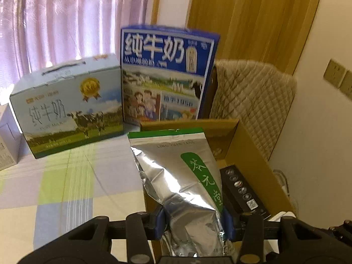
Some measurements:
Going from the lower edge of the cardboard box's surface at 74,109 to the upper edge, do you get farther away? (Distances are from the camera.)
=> No
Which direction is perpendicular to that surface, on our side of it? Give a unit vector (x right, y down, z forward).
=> [0.40, 0.62, -0.68]
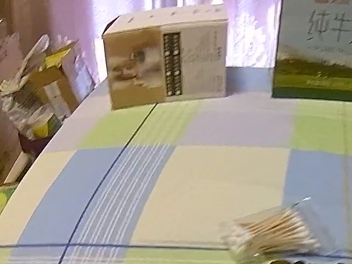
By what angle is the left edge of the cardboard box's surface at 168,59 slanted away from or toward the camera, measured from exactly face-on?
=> 4 deg away
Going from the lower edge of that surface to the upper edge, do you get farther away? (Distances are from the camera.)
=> No
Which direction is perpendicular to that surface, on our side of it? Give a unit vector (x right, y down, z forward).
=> [-0.04, 0.51, -0.86]
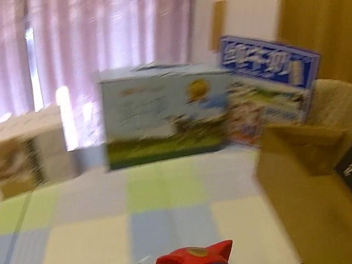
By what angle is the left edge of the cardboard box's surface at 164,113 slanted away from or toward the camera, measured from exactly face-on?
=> 19 deg toward
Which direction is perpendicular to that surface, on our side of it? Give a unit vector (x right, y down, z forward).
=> [0.35, 0.40, -0.85]
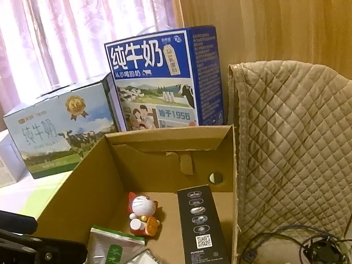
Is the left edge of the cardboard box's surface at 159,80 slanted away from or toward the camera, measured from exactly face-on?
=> Away
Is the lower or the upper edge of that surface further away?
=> Lower
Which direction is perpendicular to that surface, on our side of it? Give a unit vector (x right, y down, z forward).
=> [-0.59, 0.40, -0.70]
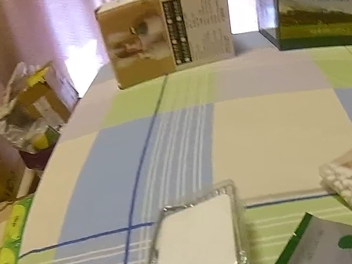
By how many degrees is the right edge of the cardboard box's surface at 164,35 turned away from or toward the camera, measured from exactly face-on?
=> 7 deg away
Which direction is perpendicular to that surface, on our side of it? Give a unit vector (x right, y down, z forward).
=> [0.17, 0.50, -0.85]
